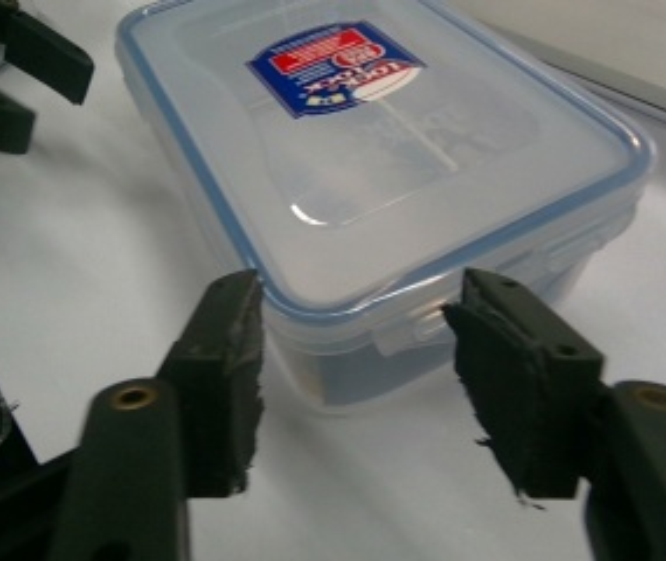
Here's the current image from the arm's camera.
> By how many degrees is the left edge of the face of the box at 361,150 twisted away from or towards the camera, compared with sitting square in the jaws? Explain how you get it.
Normal (right, down, forward): [-0.07, -0.57, -0.82]
Line between the fingertips: [1.00, 0.01, 0.04]
Result: away from the camera by 6°
